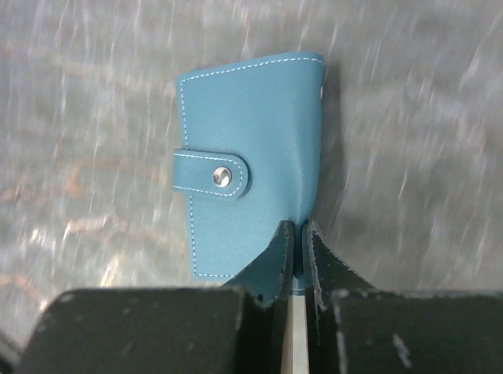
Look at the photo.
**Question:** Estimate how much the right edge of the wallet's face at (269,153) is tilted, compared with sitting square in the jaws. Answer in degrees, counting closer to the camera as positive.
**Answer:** 19

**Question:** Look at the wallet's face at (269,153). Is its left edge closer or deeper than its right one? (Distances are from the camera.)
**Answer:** Deeper

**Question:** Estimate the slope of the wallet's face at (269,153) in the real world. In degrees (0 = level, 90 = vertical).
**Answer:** 4 deg

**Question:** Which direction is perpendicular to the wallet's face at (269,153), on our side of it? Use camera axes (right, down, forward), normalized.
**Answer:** [-0.47, 0.07, -0.88]

